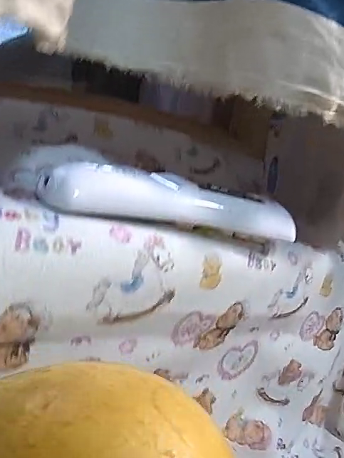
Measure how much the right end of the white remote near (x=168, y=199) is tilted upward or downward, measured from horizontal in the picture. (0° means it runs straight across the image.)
Down by 10°.
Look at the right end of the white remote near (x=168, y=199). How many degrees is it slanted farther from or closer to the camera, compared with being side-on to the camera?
Farther by 32°.
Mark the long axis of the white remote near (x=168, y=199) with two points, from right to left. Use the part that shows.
(x=297, y=228) and (x=36, y=184)
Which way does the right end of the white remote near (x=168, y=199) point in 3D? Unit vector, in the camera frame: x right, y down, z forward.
[0.86, 0.11, 0.50]
